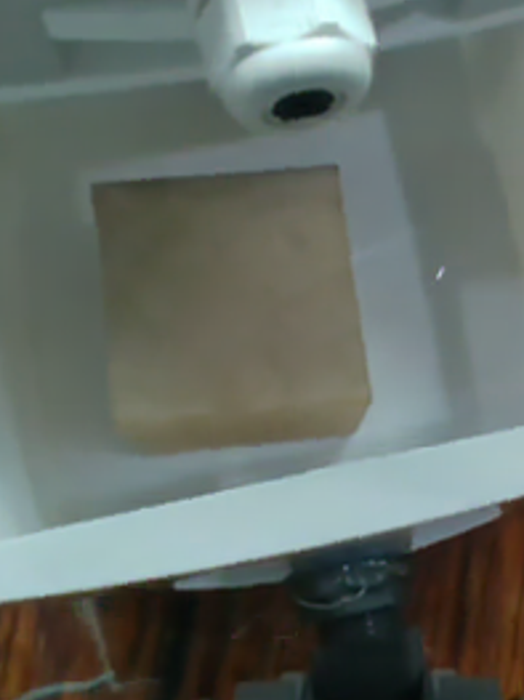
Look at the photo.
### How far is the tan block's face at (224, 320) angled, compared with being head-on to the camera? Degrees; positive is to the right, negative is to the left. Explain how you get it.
Normal (right, down, forward): (0.04, -0.14, -0.99)
Result: 0

